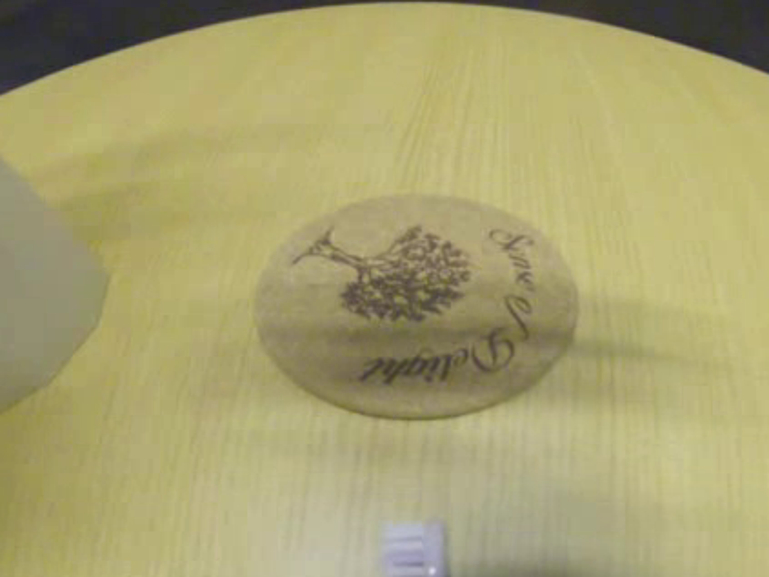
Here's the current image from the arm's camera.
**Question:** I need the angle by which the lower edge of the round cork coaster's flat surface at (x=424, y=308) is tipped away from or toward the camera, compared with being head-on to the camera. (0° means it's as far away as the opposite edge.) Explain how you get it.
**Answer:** Normal (right, down, forward): [-0.07, -0.65, -0.76]
Result: Toward by 38°.

